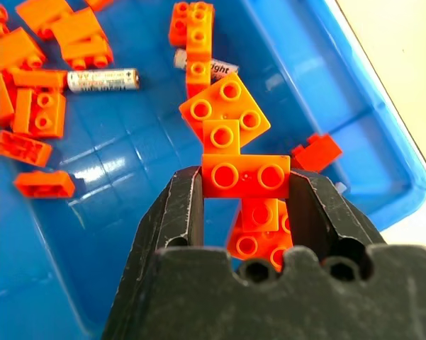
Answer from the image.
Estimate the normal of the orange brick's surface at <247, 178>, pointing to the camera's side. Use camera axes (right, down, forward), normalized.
(-0.02, 0.01, -1.00)
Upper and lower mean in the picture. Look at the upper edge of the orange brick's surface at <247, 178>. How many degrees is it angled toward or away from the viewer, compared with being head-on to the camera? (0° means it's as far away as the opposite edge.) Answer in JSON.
{"direction": "toward", "degrees": 2}
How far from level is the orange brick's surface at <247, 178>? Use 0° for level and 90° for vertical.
11 degrees.
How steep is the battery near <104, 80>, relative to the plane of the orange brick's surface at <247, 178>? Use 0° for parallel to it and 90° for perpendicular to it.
5 degrees.
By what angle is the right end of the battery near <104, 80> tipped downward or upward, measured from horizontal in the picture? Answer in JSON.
{"direction": "up", "degrees": 2}
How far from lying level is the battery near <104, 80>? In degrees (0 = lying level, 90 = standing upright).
0 degrees.
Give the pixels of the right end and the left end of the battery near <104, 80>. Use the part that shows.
<139, 79> and <67, 82>
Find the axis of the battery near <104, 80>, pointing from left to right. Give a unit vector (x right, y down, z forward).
(1.00, -0.07, 0.07)
